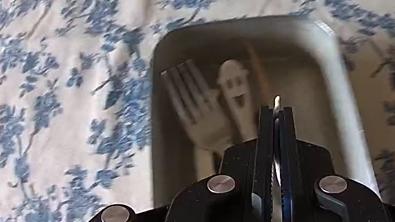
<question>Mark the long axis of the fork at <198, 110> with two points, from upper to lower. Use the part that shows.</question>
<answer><176, 65> and <222, 155></answer>
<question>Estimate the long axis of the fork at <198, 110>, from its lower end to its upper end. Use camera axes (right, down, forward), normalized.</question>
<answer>x=-0.45, y=-0.89, z=0.01</answer>
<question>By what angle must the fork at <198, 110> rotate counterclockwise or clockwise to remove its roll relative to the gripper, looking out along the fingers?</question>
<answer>Turn it clockwise by 30°.</answer>
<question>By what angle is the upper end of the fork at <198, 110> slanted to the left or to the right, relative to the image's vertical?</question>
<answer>To the left by 27°.</answer>
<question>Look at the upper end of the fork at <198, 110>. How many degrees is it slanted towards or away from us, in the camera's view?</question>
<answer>Away from us by 1°.</answer>
